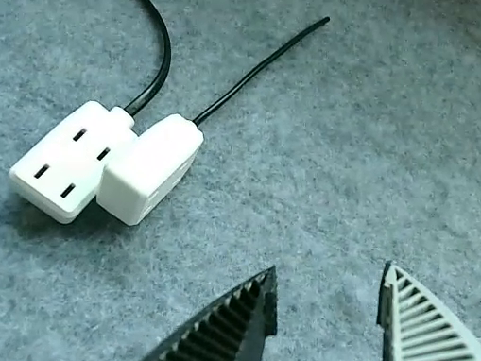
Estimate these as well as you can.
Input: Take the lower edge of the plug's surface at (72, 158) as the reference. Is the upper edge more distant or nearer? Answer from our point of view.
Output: More distant
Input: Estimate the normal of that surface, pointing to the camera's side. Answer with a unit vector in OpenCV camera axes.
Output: [0.42, -0.28, -0.86]
